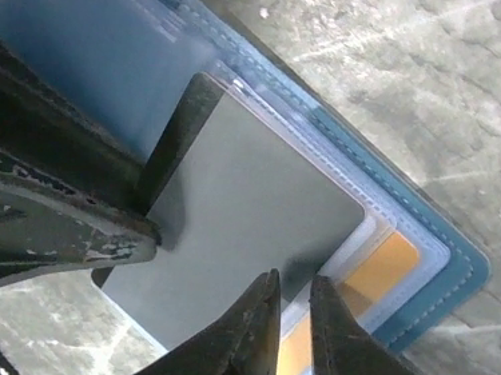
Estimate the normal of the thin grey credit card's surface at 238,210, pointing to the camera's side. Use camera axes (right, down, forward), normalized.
(-0.49, 0.30, -0.82)
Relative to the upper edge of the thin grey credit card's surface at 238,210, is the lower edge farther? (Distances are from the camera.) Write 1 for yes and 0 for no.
1
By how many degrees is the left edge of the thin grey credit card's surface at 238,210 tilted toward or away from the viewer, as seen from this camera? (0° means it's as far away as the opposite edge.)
32° away
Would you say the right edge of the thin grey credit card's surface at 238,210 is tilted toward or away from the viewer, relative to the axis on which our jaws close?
Toward
